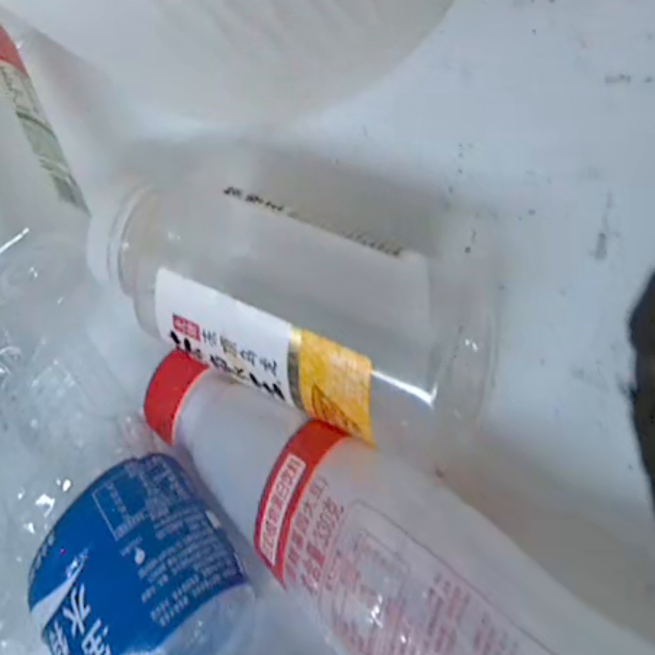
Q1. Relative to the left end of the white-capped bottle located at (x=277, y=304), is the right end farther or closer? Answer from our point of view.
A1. Closer

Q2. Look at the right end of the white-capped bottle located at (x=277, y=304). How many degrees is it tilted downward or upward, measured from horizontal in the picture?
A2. 24 degrees down

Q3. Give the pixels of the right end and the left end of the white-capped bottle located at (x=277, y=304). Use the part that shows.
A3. (x=485, y=398) and (x=90, y=219)

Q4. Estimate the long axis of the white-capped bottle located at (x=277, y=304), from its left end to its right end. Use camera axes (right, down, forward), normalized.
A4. [0.88, 0.31, -0.35]

